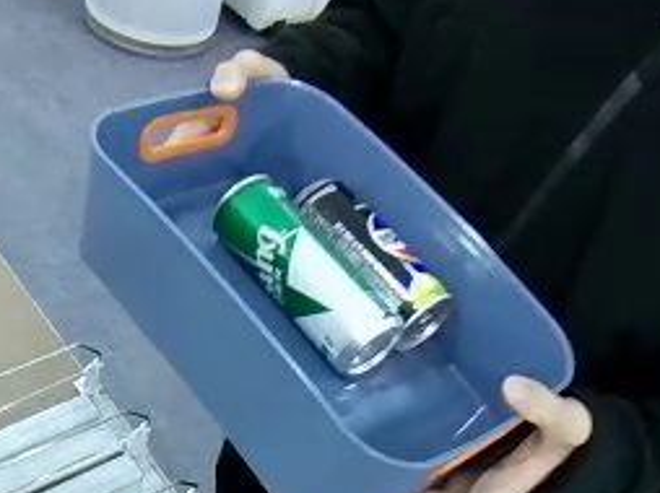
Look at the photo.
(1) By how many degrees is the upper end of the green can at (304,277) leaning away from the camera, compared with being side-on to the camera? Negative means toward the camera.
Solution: 21
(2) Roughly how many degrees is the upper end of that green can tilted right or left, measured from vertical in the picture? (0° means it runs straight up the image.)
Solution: 39° left
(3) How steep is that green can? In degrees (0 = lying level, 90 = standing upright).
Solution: 3°
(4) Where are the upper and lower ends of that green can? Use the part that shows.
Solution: (230,189) and (374,367)
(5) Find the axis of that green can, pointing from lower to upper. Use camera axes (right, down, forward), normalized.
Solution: x=-0.60, y=-0.72, z=0.36
